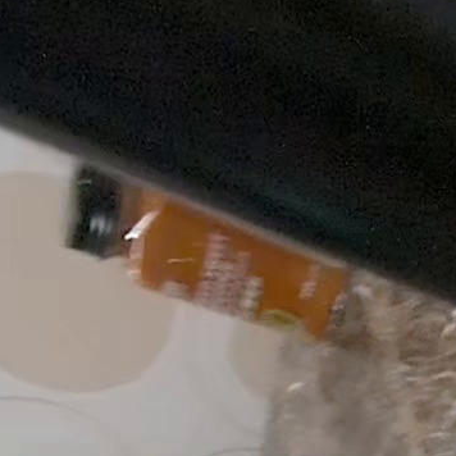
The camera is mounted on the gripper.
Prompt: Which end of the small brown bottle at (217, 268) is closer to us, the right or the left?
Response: the left end

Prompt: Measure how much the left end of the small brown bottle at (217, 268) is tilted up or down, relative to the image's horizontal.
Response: up by 21 deg

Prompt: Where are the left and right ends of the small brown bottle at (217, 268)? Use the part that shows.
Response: (67, 210) and (345, 317)

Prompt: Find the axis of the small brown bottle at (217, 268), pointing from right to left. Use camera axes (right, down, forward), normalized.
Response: x=-0.94, y=-0.29, z=-0.17

